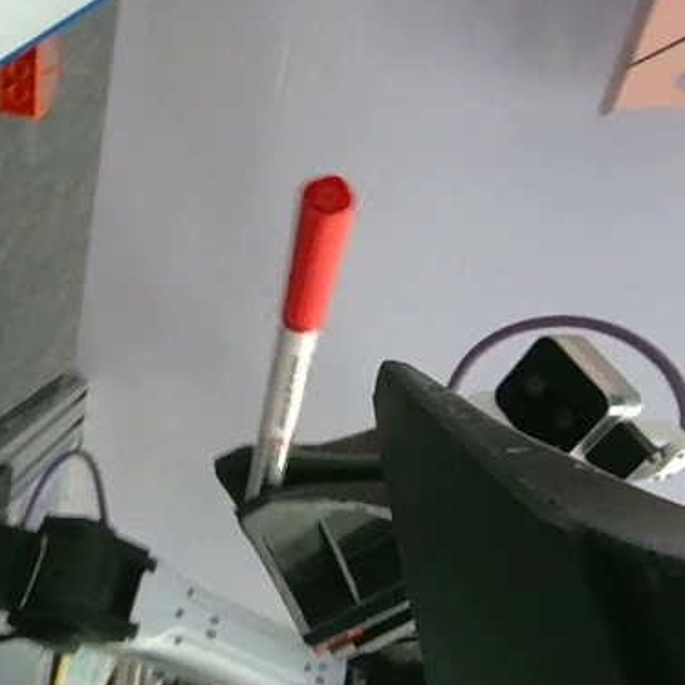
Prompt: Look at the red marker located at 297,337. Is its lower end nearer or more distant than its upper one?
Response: More distant

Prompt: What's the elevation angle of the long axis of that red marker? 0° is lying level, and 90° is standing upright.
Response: 4 deg

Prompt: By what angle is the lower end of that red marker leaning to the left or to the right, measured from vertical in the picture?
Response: 13 deg left

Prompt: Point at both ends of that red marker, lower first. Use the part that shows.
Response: 258,501 and 335,176

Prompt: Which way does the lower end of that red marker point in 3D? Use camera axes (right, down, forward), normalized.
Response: x=-0.20, y=0.68, z=0.71

